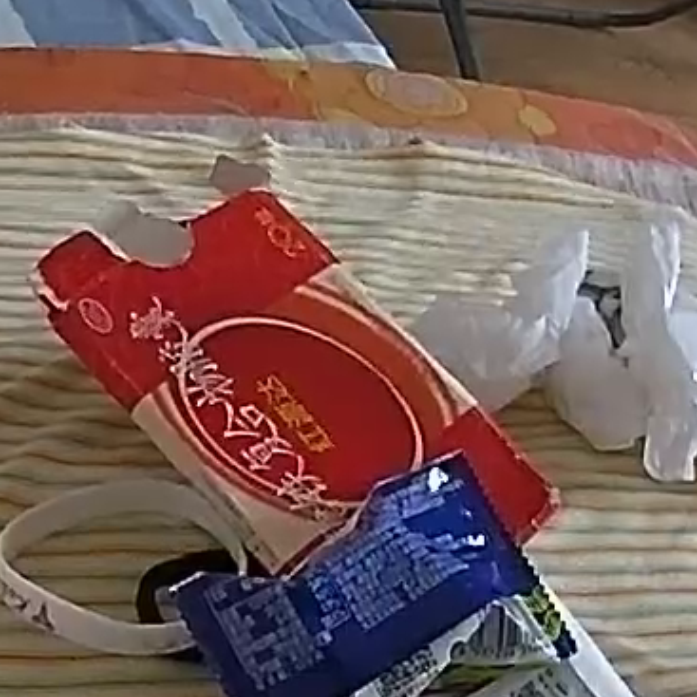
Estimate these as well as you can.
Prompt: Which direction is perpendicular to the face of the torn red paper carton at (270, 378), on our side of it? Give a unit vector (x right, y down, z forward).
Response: x=0.23, y=-0.45, z=-0.86

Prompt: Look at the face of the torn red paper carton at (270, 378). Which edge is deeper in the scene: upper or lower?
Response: Upper.

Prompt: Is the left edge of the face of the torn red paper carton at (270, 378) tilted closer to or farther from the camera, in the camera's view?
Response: Closer.

